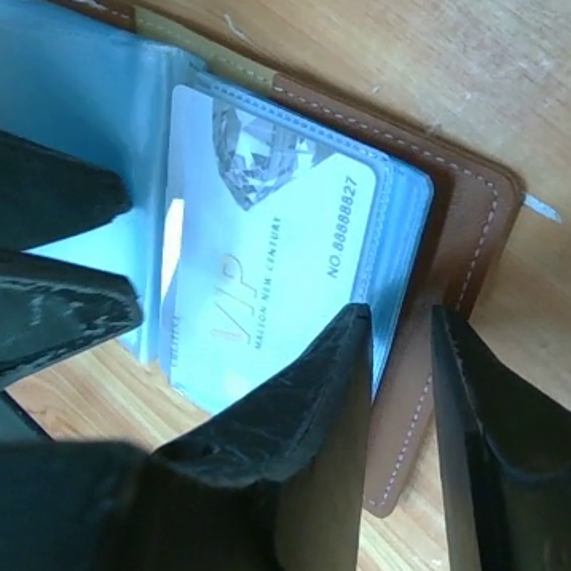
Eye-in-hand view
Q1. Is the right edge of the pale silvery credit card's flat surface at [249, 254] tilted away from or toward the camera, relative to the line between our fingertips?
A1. Toward.

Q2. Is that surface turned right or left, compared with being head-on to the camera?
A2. Left.

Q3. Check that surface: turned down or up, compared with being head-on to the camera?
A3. Down.

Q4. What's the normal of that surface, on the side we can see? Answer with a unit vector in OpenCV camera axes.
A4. (-0.59, 0.39, -0.70)

